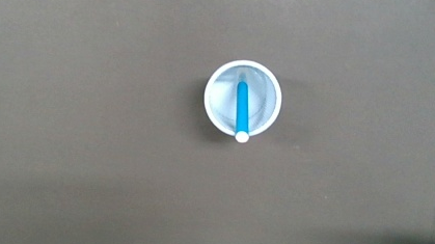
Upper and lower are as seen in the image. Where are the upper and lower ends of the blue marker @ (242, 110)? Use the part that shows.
(242, 77) and (242, 142)
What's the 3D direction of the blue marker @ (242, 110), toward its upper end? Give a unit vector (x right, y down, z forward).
(0.05, -0.66, 0.75)
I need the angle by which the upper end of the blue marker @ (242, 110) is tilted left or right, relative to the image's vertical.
0 degrees.
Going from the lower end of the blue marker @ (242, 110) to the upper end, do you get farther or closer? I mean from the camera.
Farther.
